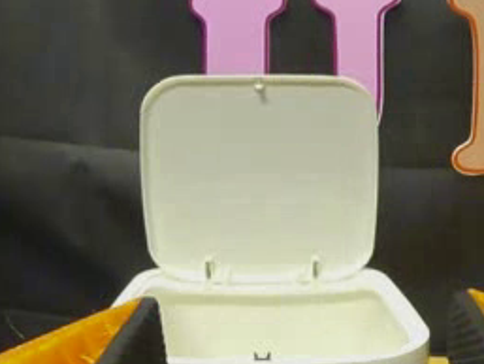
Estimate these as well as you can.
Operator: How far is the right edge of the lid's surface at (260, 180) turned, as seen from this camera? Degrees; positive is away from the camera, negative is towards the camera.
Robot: 2
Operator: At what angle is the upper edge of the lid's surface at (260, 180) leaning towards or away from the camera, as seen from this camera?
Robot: Towards the camera by 17°
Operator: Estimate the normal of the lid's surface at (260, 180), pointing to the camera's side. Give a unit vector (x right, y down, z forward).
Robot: (0.00, 0.29, -0.96)
